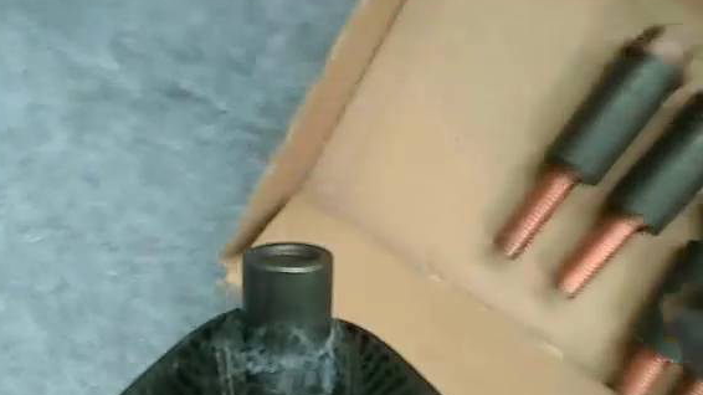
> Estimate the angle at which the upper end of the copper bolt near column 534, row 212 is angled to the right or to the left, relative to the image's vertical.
To the right by 37°
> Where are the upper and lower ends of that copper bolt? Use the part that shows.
column 566, row 168 and column 503, row 254
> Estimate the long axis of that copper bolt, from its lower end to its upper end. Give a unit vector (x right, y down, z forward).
(0.54, -0.83, -0.14)
